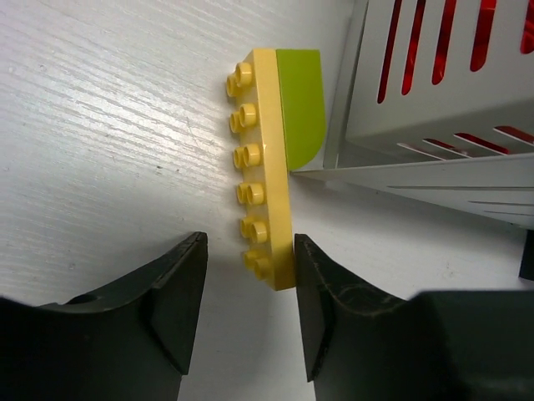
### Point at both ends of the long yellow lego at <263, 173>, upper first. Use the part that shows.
<255, 49> and <271, 290>

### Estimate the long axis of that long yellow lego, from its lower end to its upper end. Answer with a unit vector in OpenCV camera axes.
(-0.07, -0.99, -0.11)

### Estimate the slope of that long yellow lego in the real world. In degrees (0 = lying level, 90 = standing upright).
2 degrees

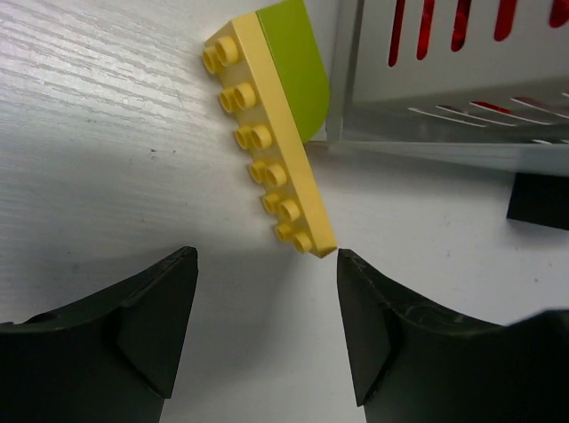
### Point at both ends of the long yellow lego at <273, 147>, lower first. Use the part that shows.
<313, 259> and <227, 21>

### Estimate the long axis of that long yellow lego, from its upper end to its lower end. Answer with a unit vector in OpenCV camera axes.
(0.33, 0.86, 0.39)

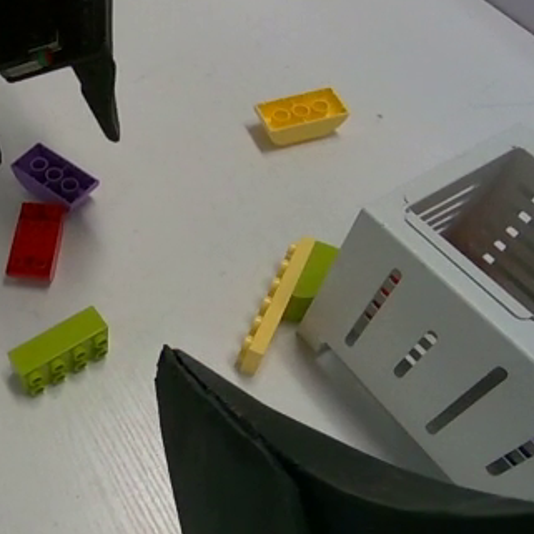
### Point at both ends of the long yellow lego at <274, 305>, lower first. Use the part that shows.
<242, 372> and <306, 236>

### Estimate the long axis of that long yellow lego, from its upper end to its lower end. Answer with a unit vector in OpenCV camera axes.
(-0.34, 0.74, -0.57)

